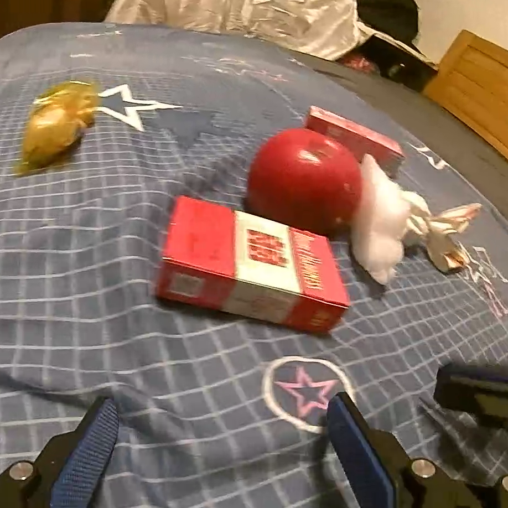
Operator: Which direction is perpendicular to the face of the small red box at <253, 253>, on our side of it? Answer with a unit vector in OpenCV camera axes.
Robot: [0.32, -0.73, -0.60]
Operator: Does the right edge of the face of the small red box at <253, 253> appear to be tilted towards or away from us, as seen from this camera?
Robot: away
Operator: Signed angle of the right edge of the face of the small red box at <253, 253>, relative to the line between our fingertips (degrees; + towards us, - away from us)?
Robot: -14
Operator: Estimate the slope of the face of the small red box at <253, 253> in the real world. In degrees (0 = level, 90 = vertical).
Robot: 2 degrees
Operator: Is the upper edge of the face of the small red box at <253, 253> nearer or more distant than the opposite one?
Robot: more distant
